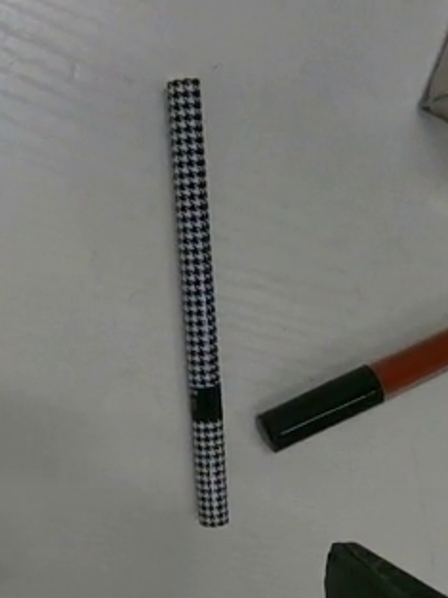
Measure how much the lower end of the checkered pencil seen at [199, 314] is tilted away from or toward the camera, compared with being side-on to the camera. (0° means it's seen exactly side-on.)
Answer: away from the camera by 7°
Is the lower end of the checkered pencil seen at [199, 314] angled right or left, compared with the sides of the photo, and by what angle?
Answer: right by 4°
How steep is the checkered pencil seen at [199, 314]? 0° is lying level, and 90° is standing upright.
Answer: 1°
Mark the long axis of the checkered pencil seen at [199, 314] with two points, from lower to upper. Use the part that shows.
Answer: [214, 526] and [181, 79]
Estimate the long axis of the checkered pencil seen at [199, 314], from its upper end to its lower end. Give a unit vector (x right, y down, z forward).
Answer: x=0.07, y=0.99, z=0.09
